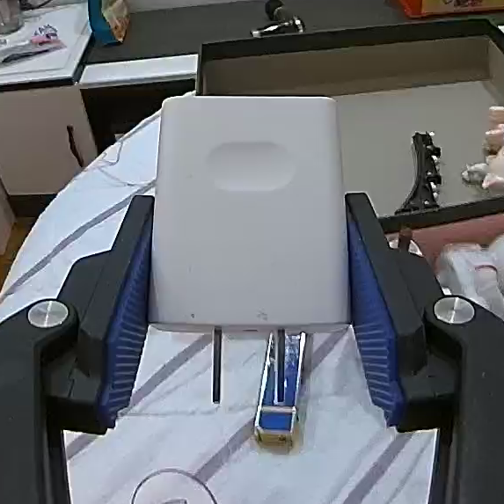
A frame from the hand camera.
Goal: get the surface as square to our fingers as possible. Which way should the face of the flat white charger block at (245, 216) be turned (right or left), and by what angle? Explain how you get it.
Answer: Normal (right, down, forward): [-0.03, -0.19, -0.98]
Fingers: [-0.02, -0.57, 0.82]
Result: Turn it right by 5 deg
